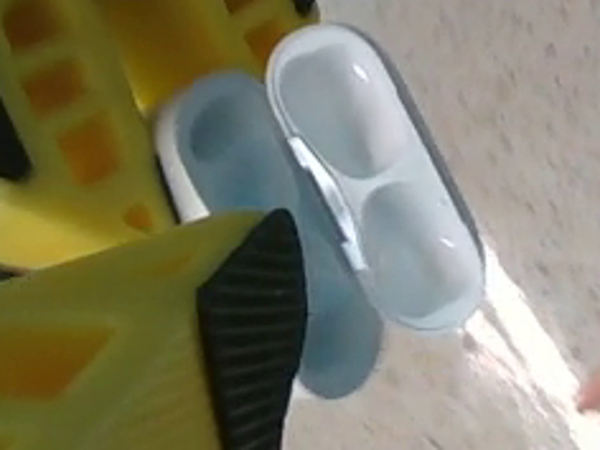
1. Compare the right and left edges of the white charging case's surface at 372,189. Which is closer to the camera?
Right.
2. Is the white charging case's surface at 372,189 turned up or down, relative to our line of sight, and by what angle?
22° down.
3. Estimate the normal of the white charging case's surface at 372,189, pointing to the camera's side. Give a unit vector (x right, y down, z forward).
x=-0.30, y=0.40, z=-0.87
